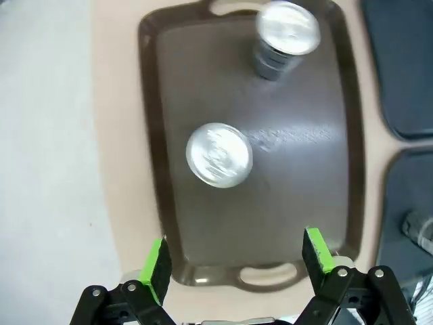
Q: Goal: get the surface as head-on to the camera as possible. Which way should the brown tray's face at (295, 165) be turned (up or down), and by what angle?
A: turn it up by 9 degrees
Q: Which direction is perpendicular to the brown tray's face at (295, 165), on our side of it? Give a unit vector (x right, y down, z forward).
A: (-0.06, 0.14, -0.99)
